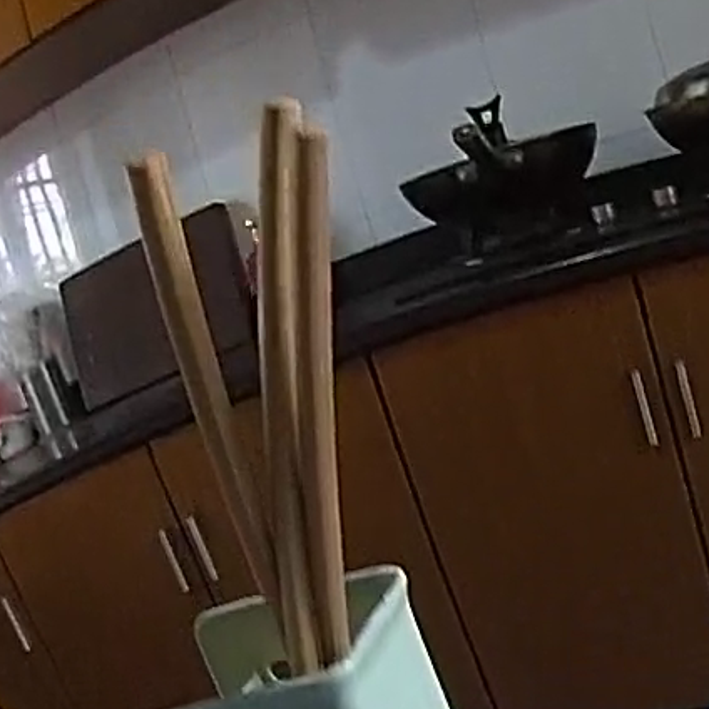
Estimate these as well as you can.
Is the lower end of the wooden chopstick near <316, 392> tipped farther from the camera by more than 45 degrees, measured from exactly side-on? no
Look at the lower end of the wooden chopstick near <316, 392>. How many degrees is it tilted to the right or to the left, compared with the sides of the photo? to the right by 2 degrees
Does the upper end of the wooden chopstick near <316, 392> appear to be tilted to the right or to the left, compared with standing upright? to the right
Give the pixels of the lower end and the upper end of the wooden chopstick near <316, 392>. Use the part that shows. <337, 662> and <316, 123>
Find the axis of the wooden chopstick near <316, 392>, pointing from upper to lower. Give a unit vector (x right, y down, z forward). [0.04, 0.92, 0.38]
